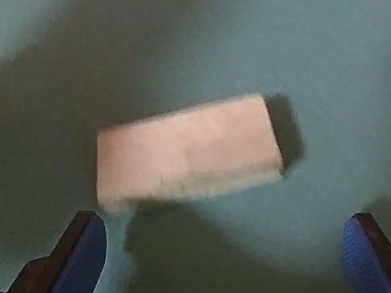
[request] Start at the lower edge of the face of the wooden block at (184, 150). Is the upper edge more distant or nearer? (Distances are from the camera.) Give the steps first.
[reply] Normal (right, down, forward): x=-0.18, y=-0.47, z=-0.86
Result: More distant
